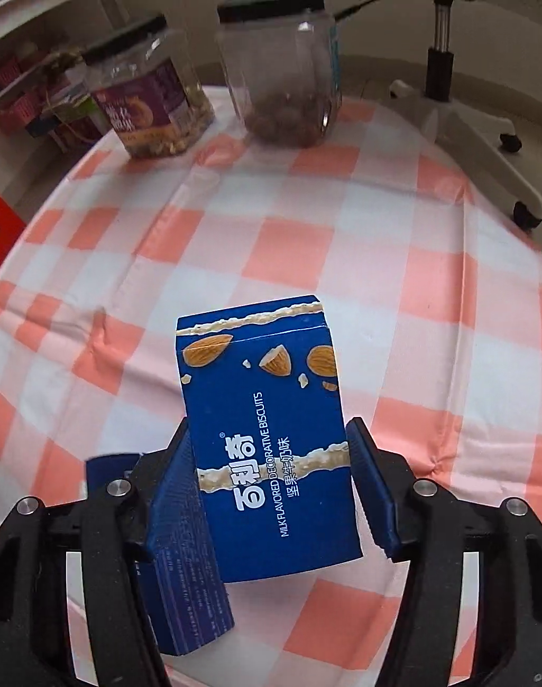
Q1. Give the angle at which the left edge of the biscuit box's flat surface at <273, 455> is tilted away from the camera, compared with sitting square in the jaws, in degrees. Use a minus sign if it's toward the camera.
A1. -1

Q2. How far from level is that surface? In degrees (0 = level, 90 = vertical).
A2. 18 deg

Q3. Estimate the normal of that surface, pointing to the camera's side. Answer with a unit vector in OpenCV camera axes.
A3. x=0.00, y=-0.14, z=-0.99

